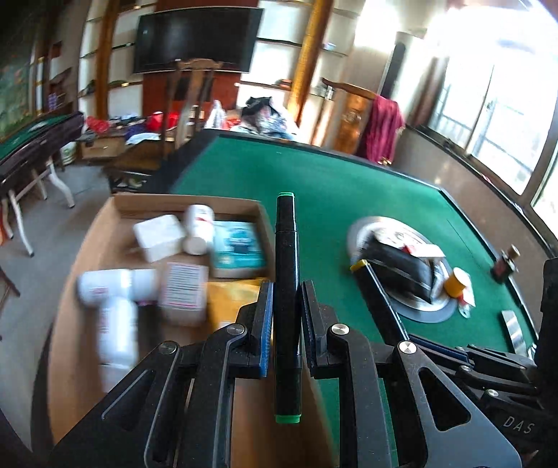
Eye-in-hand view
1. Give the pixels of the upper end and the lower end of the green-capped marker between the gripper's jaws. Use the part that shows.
x=285, y=192 and x=289, y=423
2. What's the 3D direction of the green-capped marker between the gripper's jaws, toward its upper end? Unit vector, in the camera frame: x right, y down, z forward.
x=0.00, y=-0.83, z=0.56
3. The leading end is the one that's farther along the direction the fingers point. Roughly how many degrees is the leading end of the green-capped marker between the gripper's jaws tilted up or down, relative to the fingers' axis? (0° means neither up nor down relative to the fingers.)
up by 41°
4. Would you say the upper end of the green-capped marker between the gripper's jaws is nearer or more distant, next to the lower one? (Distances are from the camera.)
more distant
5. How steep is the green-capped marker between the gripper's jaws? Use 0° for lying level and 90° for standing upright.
14°
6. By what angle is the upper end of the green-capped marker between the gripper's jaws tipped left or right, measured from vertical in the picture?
left by 1°
